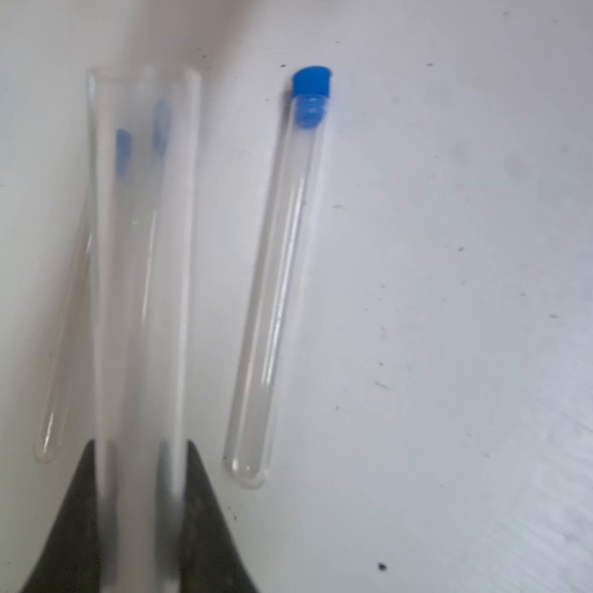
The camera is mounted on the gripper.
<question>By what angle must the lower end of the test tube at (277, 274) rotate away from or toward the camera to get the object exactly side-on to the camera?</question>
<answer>Turn it away from the camera by 7°</answer>
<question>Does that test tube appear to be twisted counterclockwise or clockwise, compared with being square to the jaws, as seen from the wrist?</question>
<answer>Clockwise</answer>
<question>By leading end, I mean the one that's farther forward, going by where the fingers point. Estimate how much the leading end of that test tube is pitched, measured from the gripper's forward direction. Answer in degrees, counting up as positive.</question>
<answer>57</answer>
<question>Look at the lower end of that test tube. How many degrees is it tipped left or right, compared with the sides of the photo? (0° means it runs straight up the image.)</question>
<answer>Left by 9°</answer>
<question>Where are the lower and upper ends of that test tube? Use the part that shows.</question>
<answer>(241, 485) and (311, 66)</answer>
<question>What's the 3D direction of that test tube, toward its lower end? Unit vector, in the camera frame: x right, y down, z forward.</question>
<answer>(-0.18, 0.98, -0.05)</answer>
